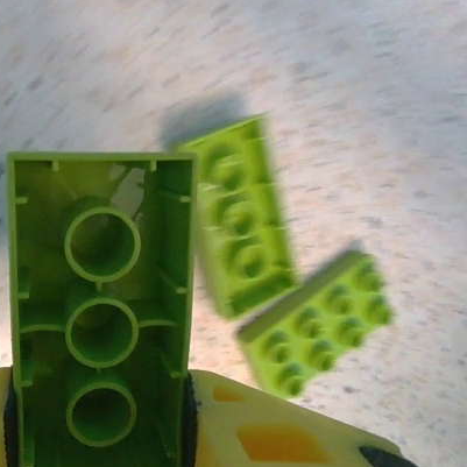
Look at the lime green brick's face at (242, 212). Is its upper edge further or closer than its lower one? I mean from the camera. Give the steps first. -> Normal (right, down, forward): [0.59, 0.17, -0.79]
Result: closer
